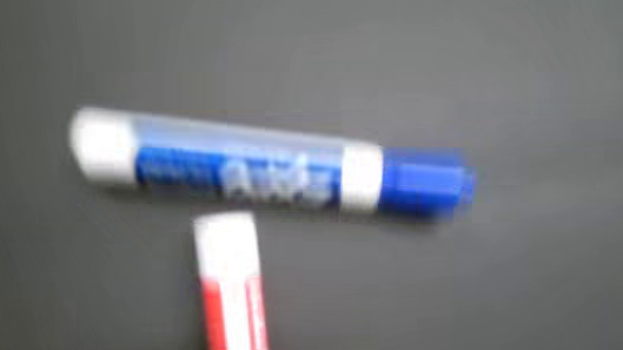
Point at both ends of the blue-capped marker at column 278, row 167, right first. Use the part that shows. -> column 472, row 190 and column 69, row 141
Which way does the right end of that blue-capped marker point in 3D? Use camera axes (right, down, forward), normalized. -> [0.99, 0.12, -0.04]
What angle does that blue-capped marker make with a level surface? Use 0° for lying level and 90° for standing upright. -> 0°
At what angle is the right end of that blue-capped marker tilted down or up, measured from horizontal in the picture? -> Down by 7°
